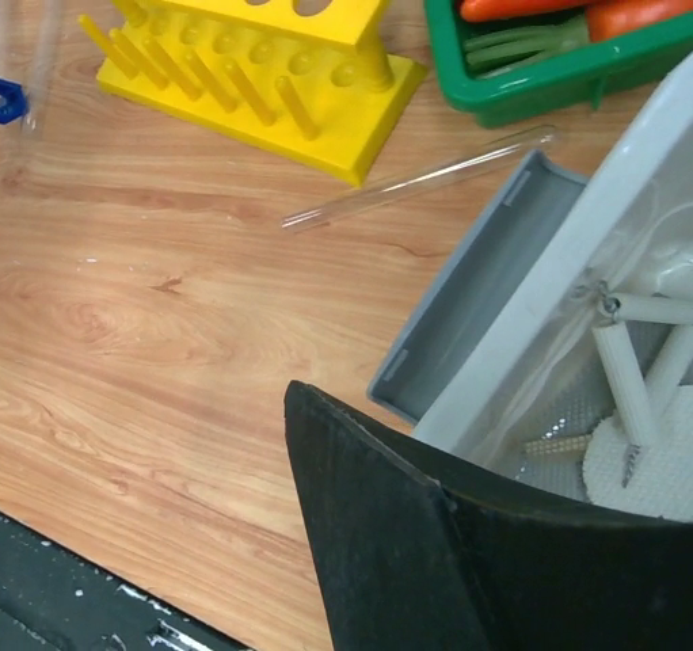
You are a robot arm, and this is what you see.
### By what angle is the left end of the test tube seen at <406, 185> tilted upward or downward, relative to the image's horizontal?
Down by 19°.

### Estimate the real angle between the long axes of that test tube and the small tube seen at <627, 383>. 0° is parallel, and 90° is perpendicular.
87°.

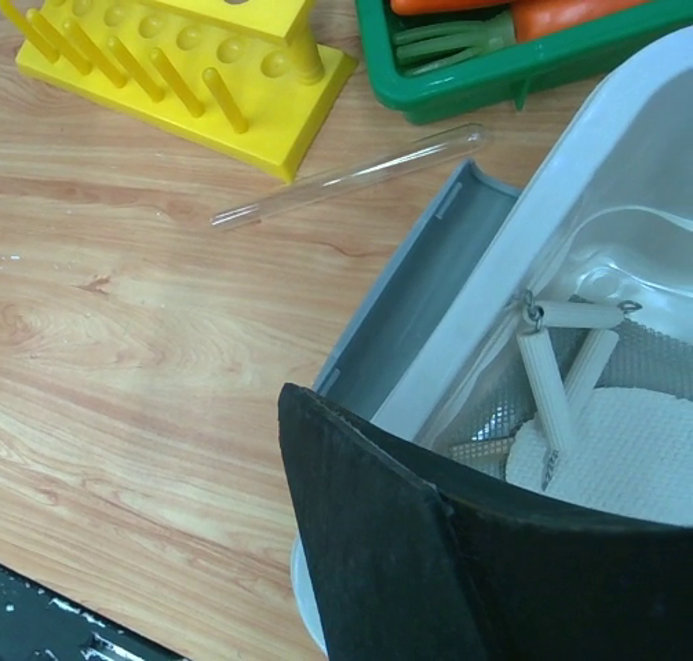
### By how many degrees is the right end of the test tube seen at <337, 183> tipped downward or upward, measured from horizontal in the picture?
Up by 18°.

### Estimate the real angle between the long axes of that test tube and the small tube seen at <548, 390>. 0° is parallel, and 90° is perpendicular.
86°.

